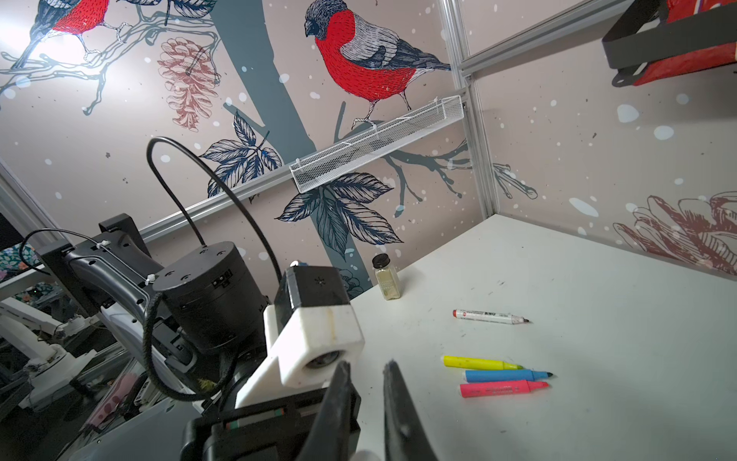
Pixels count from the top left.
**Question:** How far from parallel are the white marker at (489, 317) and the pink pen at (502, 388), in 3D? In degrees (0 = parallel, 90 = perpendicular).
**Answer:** 20°.

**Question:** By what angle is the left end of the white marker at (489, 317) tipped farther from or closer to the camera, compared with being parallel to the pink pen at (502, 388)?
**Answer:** Farther by 15°.

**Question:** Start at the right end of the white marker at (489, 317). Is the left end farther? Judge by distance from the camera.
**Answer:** Yes.

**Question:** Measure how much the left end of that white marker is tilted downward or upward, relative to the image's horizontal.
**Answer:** Up by 6°.

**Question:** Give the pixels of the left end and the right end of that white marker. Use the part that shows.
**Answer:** (453, 313) and (529, 321)

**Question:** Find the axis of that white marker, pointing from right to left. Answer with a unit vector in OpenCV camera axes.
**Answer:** x=-0.82, y=0.07, z=0.57

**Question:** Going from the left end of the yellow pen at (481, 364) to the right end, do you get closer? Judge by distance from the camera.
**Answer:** Yes.

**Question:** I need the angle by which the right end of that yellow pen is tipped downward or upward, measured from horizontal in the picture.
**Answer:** Down by 5°.

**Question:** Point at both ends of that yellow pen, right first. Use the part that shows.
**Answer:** (523, 367) and (443, 361)

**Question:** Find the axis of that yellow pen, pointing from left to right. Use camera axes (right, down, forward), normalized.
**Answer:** x=0.85, y=-0.16, z=-0.50

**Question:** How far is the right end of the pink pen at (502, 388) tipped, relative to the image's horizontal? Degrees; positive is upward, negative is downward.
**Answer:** 4

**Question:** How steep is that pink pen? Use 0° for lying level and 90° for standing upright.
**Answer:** 1°.

